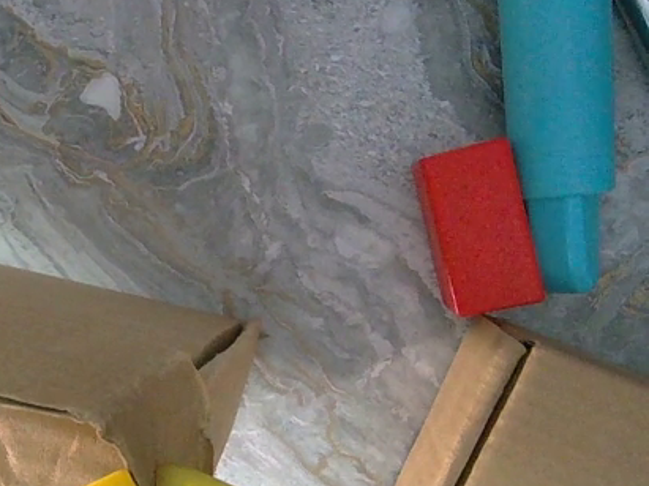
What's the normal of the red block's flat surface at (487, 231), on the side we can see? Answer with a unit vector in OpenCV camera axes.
[-0.03, 0.04, -1.00]
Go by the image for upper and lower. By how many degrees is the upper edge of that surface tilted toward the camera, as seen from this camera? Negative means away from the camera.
2
